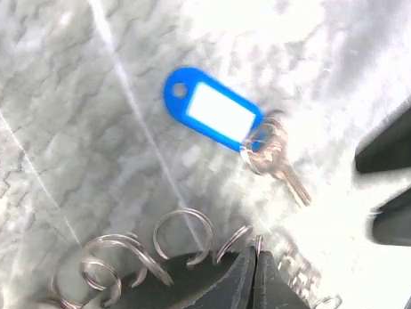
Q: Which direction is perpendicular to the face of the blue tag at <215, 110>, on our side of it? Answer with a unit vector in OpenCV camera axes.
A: [0.44, 0.04, -0.90]
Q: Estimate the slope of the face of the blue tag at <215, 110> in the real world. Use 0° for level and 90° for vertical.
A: 1°
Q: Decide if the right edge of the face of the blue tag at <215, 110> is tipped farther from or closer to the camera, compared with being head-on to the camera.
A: Farther from the camera
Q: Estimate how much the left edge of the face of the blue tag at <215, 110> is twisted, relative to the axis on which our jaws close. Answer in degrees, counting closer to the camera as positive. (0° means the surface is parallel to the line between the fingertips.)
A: 37
